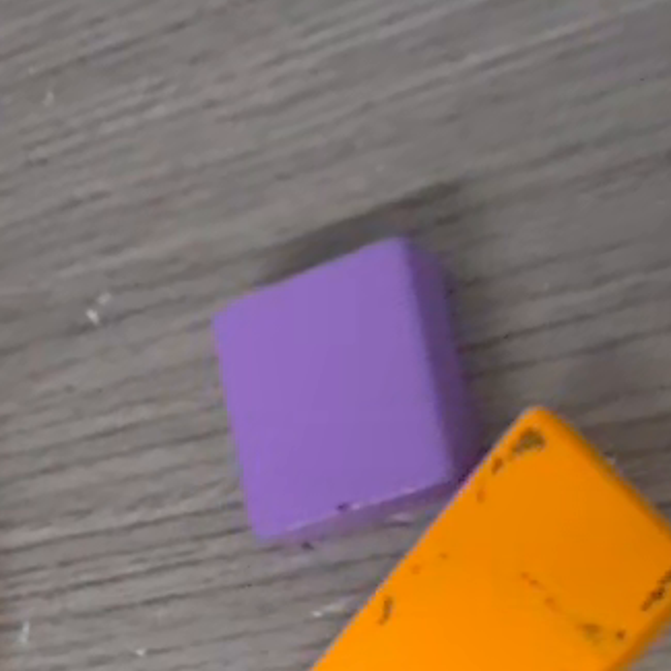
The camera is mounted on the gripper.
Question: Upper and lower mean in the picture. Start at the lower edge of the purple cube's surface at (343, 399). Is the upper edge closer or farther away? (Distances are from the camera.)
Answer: farther away

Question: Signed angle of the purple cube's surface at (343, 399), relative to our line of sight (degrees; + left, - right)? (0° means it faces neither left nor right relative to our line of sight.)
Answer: 23

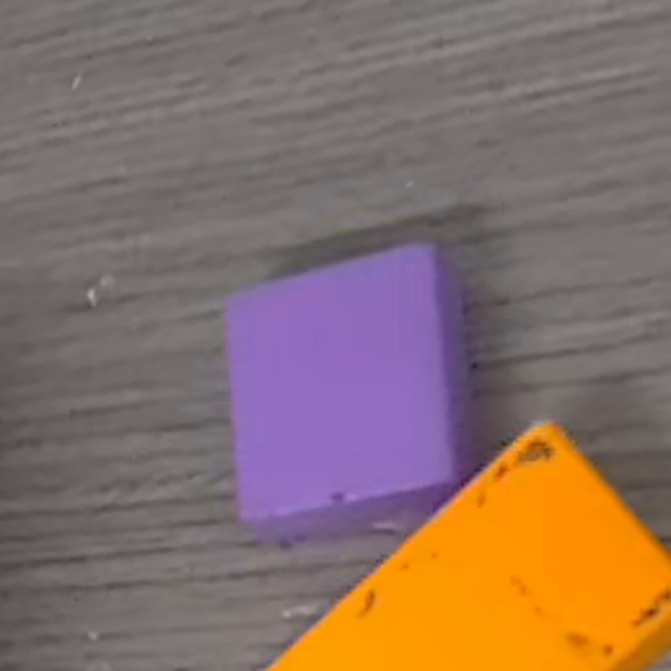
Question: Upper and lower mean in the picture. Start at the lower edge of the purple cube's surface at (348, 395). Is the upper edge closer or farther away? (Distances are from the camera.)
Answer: farther away

